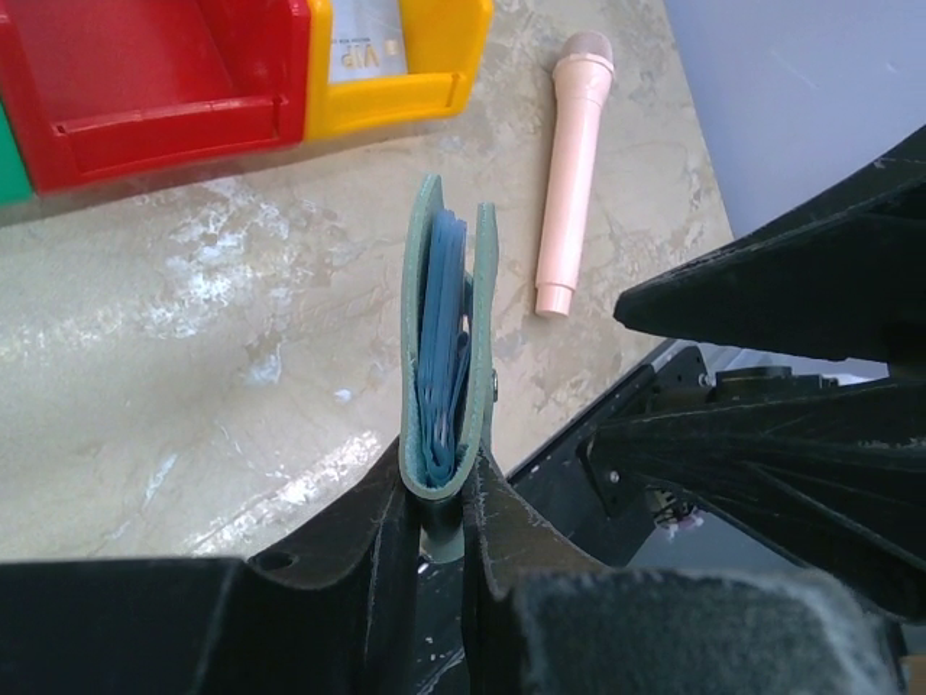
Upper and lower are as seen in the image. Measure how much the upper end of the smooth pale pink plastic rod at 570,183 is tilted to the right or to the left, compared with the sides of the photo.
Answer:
8 degrees right
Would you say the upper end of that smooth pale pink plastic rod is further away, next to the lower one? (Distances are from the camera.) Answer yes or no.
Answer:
yes
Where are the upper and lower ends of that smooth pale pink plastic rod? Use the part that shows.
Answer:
590,32 and 552,316
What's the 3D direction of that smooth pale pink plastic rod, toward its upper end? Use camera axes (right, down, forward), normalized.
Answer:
x=0.16, y=-0.97, z=0.17
